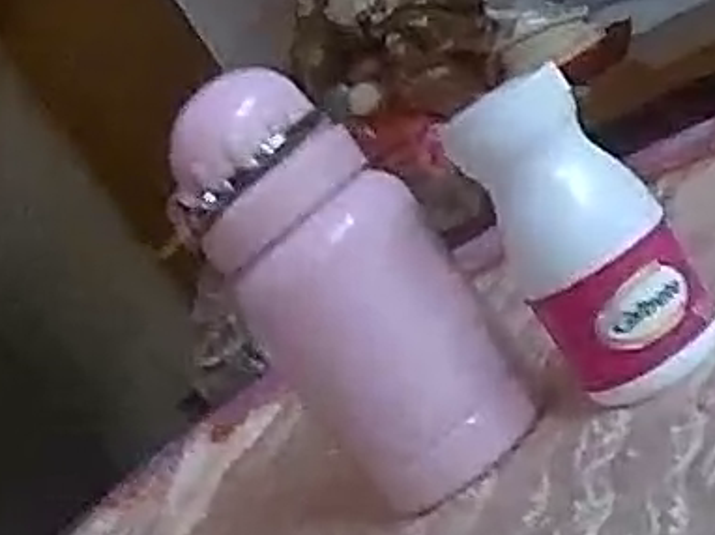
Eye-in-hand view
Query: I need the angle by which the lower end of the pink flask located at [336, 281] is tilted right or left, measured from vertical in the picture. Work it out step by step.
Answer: Ends: lower [479, 476]; upper [203, 86]
Result: right by 35 deg
